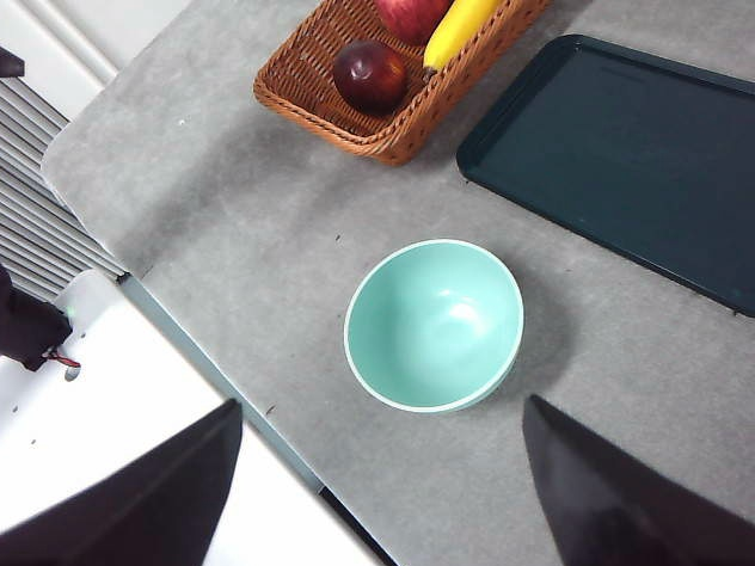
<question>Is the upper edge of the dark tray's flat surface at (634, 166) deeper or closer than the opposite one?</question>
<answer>deeper</answer>
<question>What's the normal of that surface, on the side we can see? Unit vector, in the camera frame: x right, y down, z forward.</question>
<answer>x=-0.37, y=-0.44, z=-0.82</answer>
